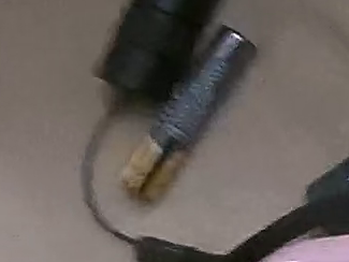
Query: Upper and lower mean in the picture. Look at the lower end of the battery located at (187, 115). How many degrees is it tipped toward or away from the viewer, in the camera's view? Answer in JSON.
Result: {"direction": "away", "degrees": 5}
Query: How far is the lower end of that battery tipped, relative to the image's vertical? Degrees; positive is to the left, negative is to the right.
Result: 35
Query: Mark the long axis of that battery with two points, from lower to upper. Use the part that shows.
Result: (132, 195) and (244, 36)
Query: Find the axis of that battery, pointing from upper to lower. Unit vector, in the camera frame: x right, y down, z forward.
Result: [-0.58, 0.81, 0.11]
